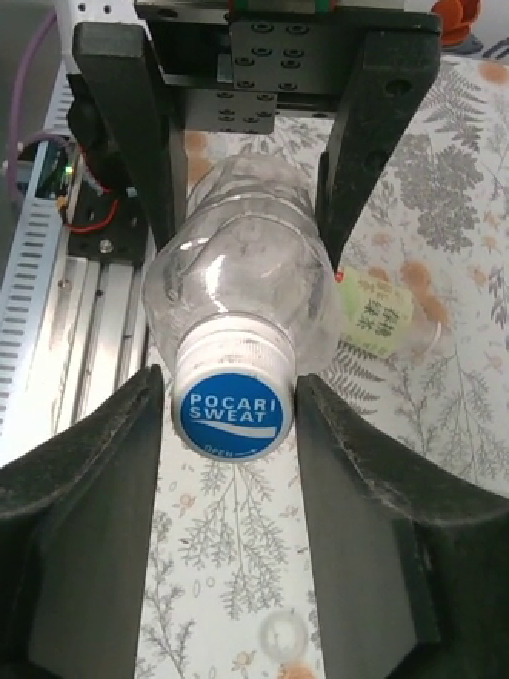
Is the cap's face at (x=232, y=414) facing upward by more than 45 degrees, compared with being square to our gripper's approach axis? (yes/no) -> No.
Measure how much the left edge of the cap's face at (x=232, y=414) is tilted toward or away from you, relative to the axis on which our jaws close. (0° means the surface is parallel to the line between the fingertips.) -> 1 degree away.
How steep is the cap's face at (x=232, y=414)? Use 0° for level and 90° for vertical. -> 49 degrees.
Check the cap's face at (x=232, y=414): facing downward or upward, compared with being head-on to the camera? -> Down.
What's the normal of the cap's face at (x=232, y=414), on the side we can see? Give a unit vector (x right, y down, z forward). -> x=0.02, y=0.42, z=-0.91
